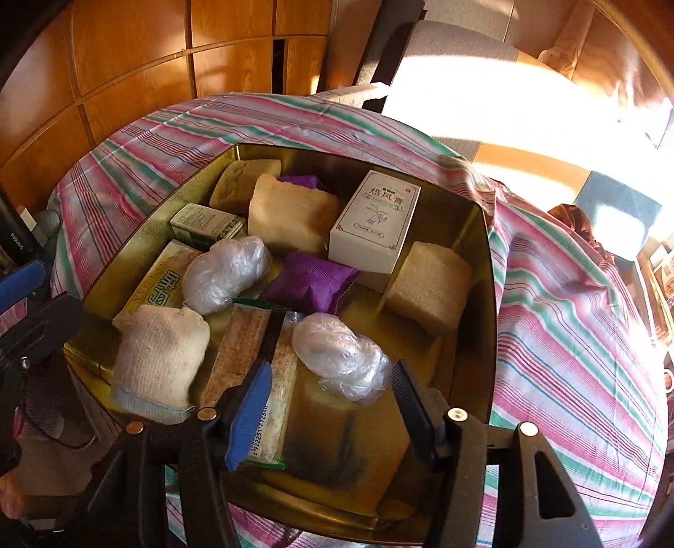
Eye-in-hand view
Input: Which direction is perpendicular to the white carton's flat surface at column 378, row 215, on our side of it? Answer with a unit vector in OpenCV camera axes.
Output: (0.10, -0.56, -0.82)
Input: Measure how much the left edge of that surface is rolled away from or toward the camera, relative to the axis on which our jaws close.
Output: toward by 4°
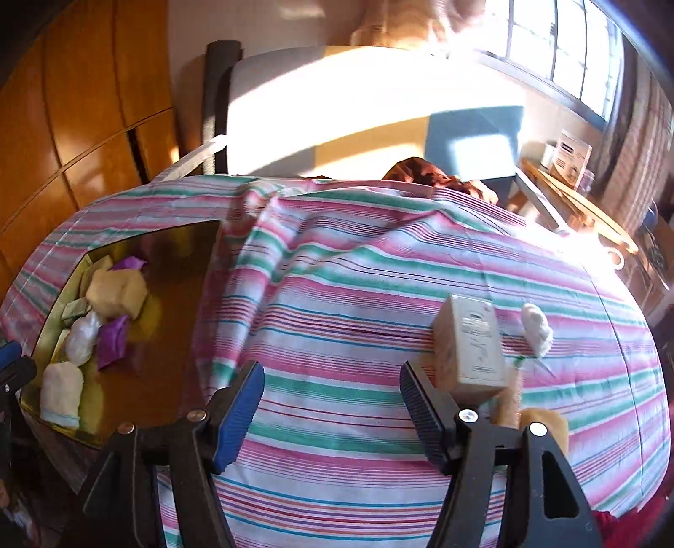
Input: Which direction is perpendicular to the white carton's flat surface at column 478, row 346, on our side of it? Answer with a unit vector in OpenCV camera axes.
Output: (0.06, -0.71, -0.70)
